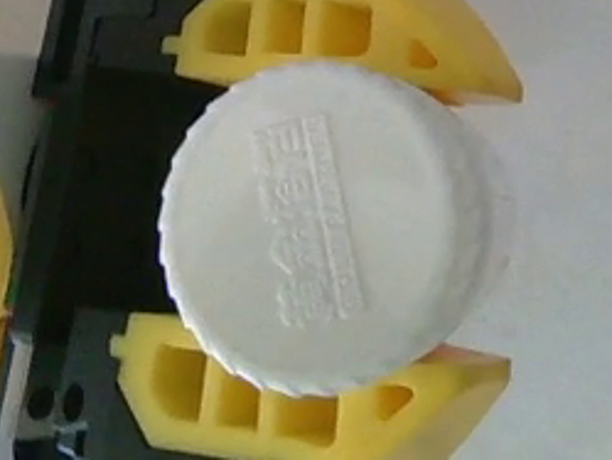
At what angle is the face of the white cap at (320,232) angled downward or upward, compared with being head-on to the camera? 2 deg down
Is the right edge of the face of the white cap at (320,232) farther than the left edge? nope
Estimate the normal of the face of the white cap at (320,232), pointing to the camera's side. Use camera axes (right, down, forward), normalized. (-0.24, 0.03, -0.97)
